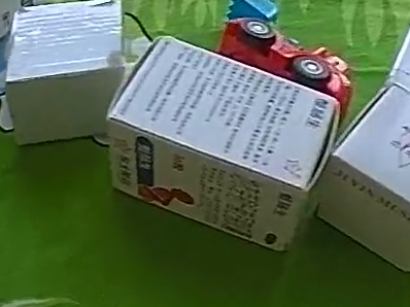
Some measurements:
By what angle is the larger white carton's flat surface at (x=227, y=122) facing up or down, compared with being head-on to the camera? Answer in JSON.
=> {"direction": "up", "degrees": 37}
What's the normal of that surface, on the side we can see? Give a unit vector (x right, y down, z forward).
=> [0.04, -0.56, -0.83]
